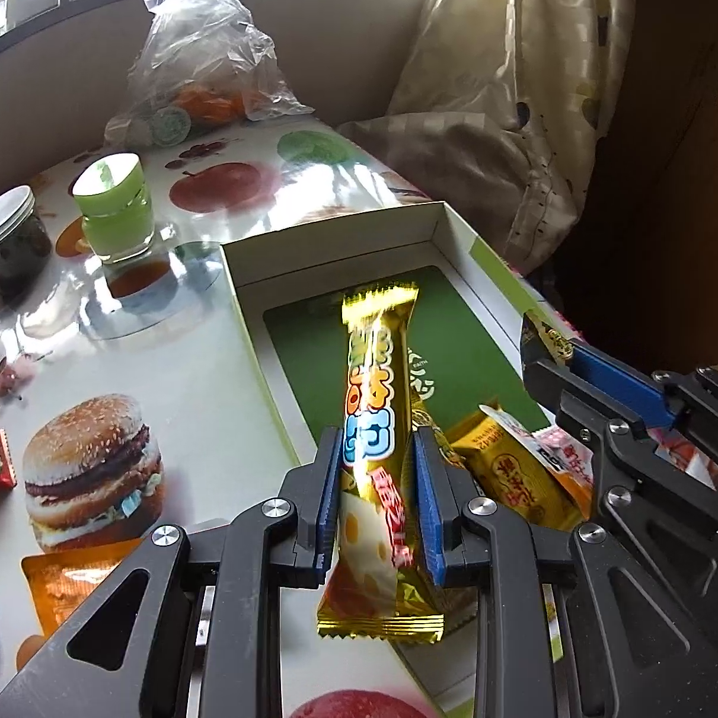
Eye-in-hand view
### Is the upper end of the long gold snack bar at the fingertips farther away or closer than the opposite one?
Farther away.

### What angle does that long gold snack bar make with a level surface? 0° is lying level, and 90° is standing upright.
1°.

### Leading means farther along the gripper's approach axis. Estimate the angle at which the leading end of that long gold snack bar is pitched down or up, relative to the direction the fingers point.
39° up.

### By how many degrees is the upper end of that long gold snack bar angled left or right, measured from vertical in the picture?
0°.

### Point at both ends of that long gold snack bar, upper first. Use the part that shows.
x=376, y=286 and x=377, y=644

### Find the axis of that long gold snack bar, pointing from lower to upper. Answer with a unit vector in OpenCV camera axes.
(0.02, -0.83, 0.56)

